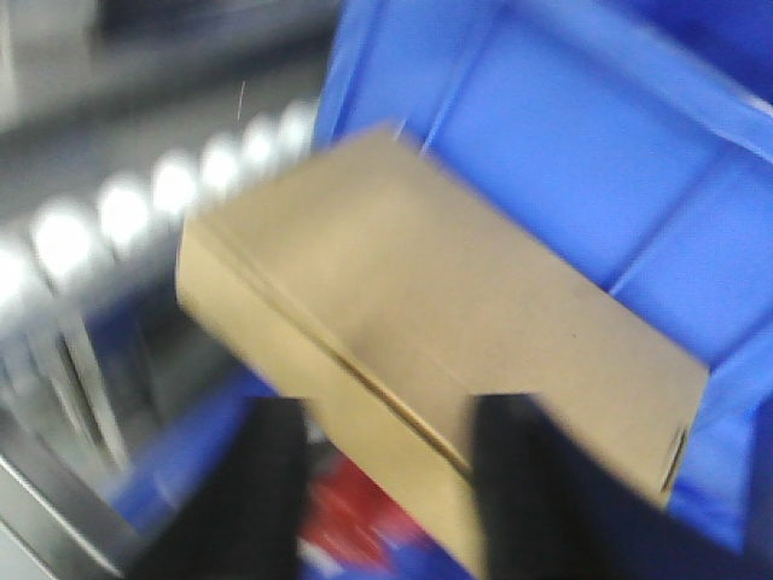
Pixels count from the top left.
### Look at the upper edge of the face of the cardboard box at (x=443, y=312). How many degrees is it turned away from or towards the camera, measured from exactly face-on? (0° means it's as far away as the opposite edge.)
39 deg away from the camera.

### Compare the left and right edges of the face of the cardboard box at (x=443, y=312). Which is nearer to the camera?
The left edge.

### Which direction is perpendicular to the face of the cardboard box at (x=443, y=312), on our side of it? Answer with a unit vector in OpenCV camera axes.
(0.31, -0.61, -0.73)

